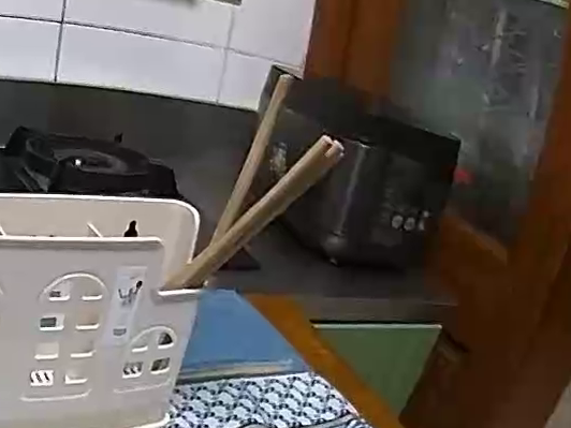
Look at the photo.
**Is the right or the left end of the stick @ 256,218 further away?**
The left end

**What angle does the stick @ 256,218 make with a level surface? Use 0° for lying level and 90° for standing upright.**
59 degrees

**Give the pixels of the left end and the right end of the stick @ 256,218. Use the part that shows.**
172,293 and 338,142

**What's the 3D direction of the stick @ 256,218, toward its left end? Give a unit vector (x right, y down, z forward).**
x=-0.72, y=0.62, z=0.32

